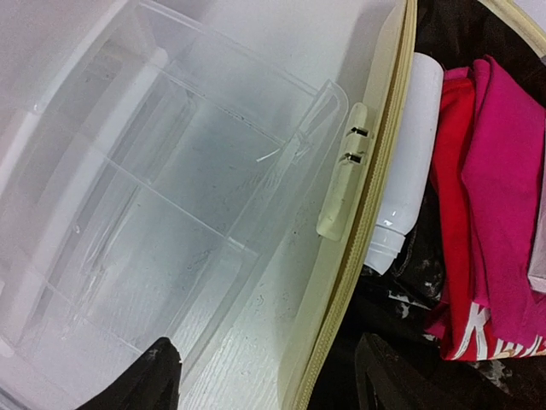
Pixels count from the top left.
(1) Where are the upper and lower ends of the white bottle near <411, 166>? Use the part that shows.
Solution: <431, 56> and <379, 273>
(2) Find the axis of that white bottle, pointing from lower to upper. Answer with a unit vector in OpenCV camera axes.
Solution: [0.33, -0.94, 0.06]
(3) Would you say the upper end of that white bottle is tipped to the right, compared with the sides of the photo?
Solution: Yep.
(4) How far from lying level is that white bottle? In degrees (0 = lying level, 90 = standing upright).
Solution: 5 deg.
